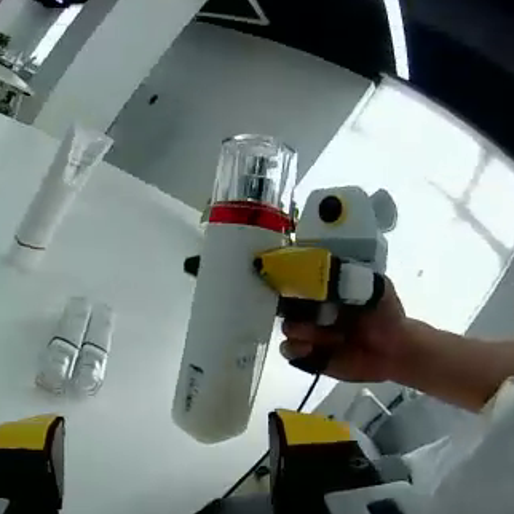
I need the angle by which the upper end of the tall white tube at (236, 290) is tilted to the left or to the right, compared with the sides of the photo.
10 degrees to the right
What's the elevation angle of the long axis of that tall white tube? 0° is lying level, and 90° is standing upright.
57 degrees
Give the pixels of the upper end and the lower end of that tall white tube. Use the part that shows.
(258, 135) and (202, 442)
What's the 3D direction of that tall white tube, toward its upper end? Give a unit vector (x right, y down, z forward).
[0.16, -0.98, 0.09]
